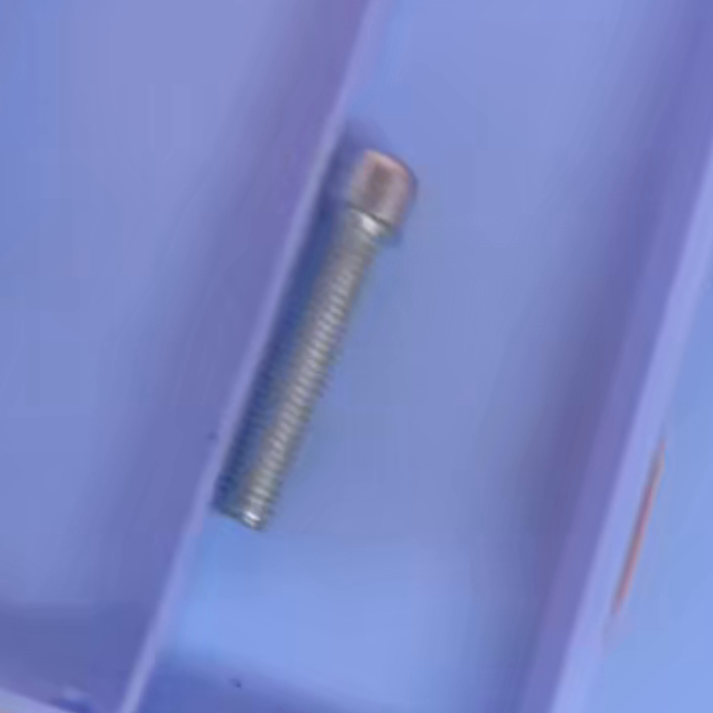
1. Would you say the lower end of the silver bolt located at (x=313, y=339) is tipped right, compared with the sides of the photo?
No
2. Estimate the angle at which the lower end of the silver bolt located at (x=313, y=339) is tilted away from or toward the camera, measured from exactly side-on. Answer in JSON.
{"direction": "toward", "degrees": 11}
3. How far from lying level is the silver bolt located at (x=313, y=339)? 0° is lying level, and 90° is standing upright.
4 deg
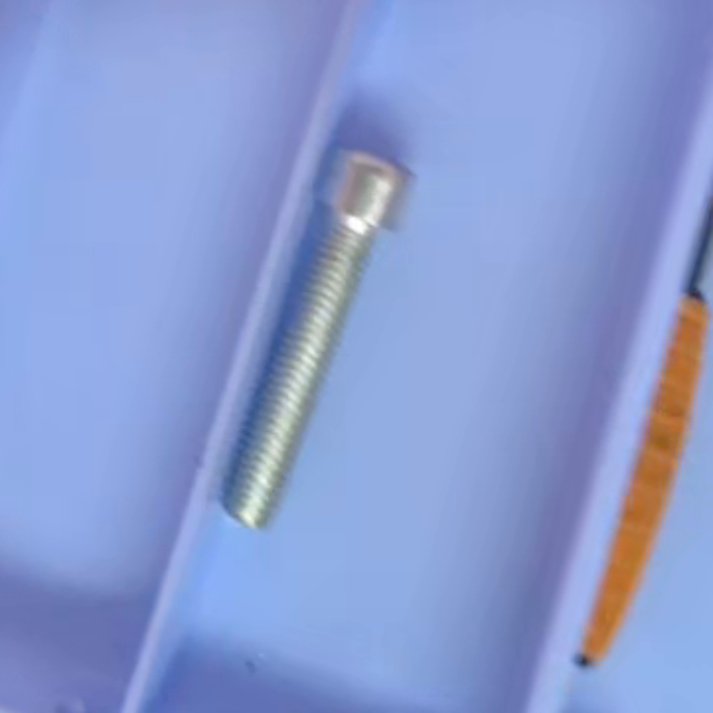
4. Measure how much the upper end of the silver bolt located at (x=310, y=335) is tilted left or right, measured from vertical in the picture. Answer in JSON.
{"direction": "right", "degrees": 21}
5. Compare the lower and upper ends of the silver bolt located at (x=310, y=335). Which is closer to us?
Upper
